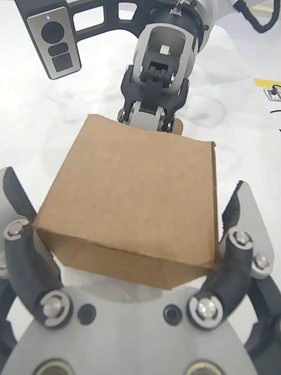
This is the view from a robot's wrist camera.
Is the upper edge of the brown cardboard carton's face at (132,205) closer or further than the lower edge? further
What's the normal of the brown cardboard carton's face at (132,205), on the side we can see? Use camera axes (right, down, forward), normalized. [0.12, -0.49, -0.86]
